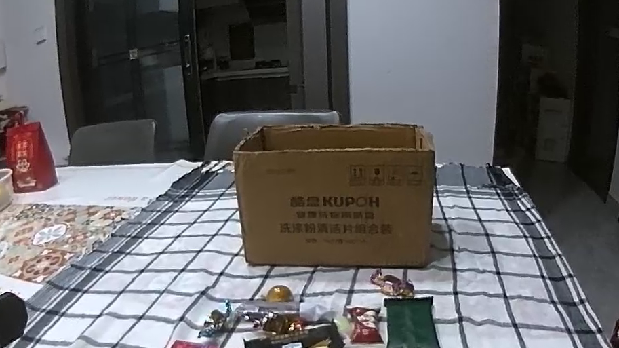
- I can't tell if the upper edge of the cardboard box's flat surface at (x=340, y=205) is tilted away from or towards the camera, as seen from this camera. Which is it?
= towards
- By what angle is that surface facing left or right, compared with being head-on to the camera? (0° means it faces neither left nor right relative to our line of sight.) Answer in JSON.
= {"direction": "left", "degrees": 4}
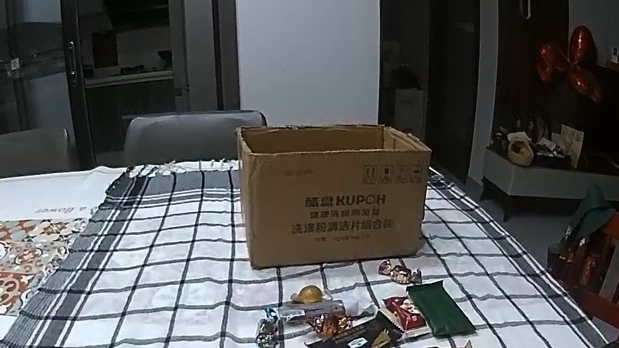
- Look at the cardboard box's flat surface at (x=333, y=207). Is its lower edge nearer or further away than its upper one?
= further away
